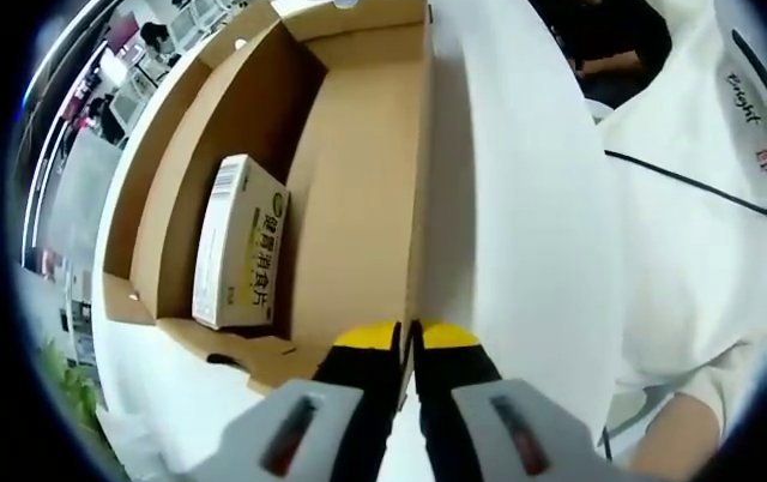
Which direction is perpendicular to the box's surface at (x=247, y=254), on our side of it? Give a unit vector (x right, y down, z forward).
(0.97, 0.02, -0.24)
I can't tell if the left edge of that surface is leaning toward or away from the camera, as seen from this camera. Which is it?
toward
